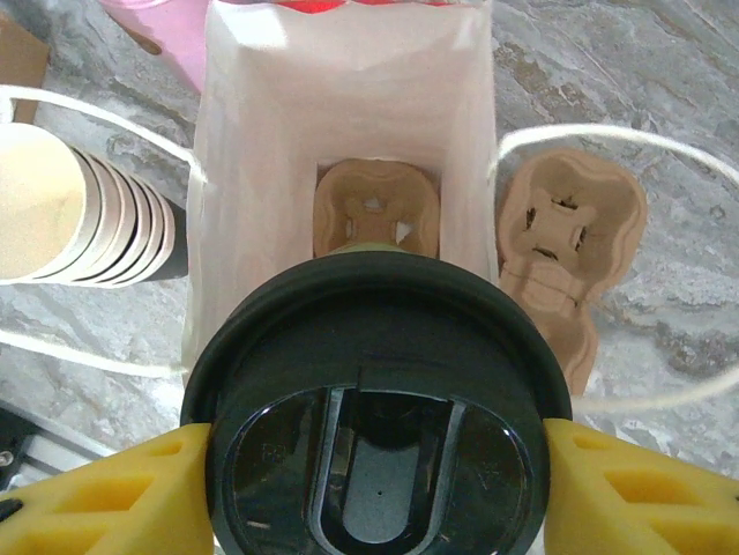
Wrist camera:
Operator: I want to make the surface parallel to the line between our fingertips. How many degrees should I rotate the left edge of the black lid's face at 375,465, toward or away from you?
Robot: 0 deg.
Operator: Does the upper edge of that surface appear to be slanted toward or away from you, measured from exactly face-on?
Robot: Toward.
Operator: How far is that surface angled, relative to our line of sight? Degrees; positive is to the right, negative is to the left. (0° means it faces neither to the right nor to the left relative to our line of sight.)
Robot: 1
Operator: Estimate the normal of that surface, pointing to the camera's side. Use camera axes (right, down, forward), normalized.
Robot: [0.01, 0.32, -0.95]
